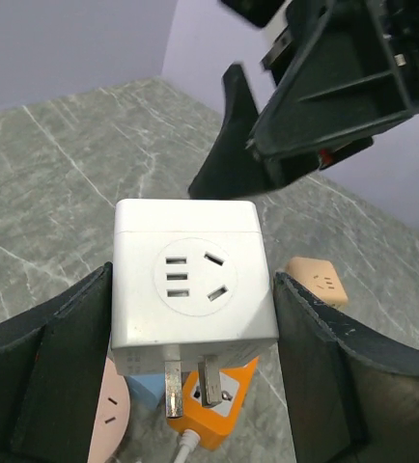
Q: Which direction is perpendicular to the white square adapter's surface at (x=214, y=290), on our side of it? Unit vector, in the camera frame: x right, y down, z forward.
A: x=0.18, y=-0.47, z=-0.87
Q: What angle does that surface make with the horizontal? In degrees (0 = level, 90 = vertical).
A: 21 degrees
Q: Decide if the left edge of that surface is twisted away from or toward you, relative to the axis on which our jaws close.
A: toward
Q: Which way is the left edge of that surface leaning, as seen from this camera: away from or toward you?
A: toward
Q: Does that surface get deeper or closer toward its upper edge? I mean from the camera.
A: deeper
